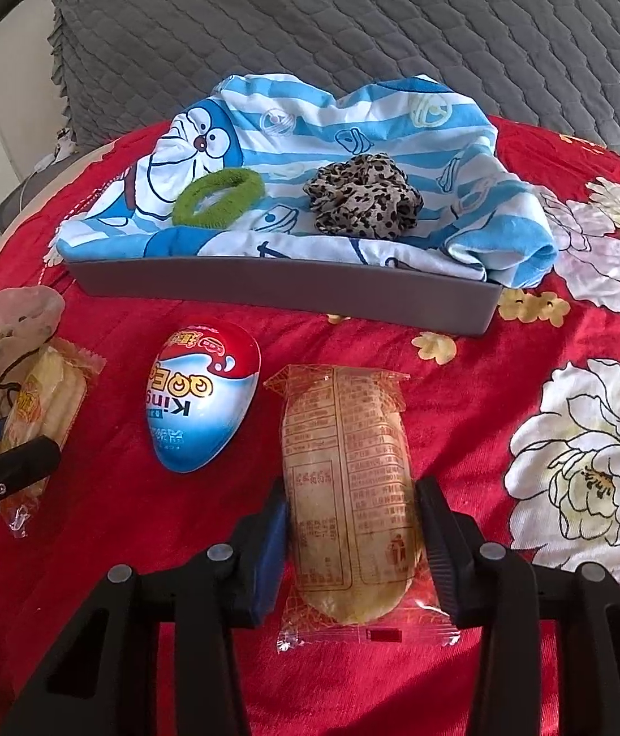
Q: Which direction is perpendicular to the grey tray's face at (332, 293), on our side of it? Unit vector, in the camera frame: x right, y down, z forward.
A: x=-0.30, y=0.81, z=-0.50
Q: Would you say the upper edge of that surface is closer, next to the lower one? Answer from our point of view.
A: Yes
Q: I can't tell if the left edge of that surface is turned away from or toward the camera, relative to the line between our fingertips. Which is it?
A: Away
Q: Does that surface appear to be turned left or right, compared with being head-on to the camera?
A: Left
